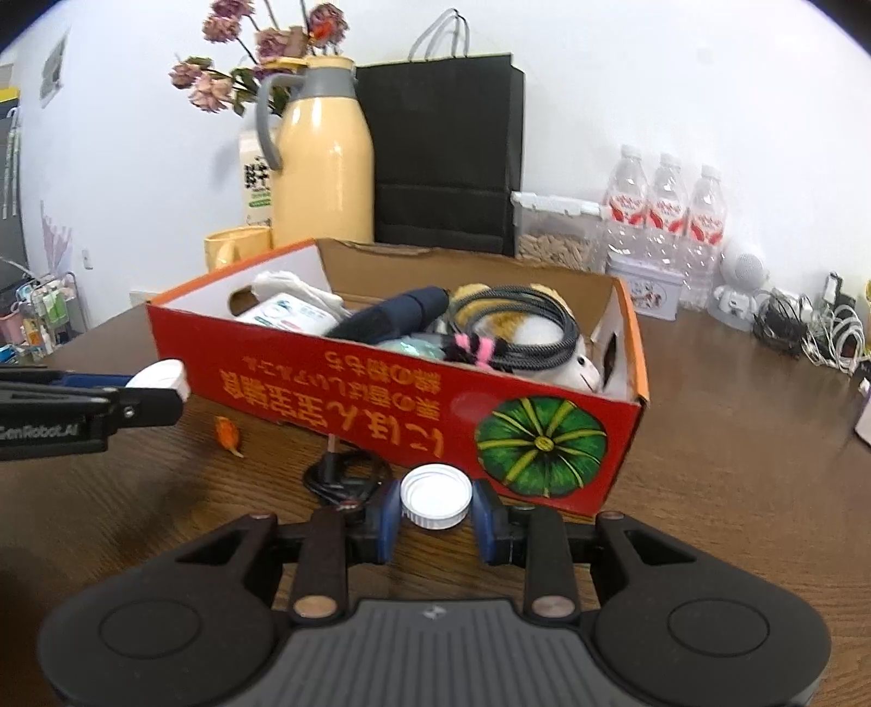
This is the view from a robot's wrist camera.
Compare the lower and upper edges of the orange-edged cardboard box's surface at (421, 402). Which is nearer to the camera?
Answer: upper
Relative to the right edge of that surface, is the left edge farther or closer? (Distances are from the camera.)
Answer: farther
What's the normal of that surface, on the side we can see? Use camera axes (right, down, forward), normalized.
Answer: [-0.36, 0.44, -0.83]
